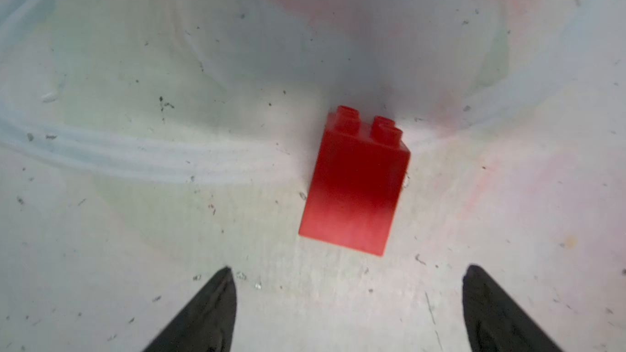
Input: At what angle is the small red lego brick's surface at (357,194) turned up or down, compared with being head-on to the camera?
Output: 23° down
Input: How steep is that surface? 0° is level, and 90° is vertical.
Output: 2°
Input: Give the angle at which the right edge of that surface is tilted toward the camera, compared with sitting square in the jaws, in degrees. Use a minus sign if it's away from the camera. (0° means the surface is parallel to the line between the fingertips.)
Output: -2
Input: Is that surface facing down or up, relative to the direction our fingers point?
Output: up
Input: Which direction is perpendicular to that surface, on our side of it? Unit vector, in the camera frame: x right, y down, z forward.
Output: (-0.07, 0.34, -0.94)
